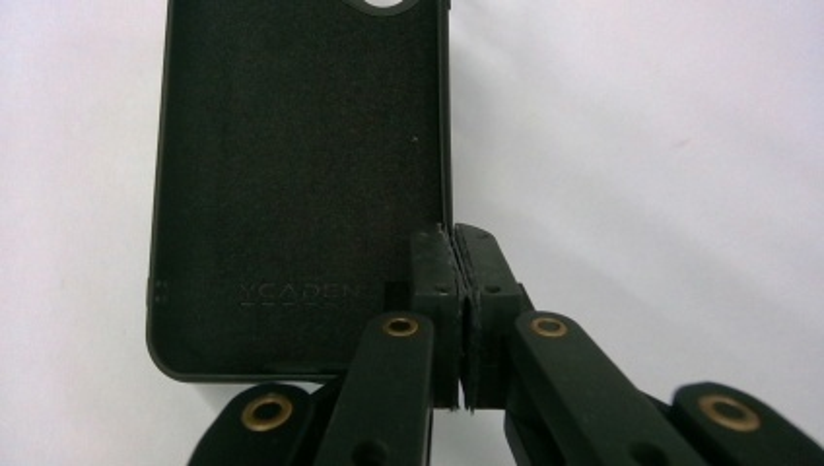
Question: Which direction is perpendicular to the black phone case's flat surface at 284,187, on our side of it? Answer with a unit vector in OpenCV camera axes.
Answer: x=0.03, y=-0.10, z=-0.99

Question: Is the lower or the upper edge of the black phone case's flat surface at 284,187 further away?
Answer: Upper.

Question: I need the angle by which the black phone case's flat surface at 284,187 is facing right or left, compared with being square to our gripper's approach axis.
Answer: 1 degree right.

